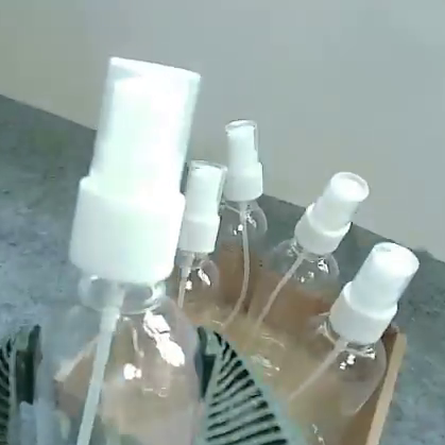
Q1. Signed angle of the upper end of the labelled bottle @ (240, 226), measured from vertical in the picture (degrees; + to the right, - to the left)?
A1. 2

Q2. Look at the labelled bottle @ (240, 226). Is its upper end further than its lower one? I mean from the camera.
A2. no

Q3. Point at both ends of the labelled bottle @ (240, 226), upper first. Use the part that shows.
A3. (244, 120) and (236, 329)

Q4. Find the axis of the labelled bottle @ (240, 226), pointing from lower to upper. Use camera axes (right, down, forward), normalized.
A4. x=0.00, y=-0.81, z=-0.58

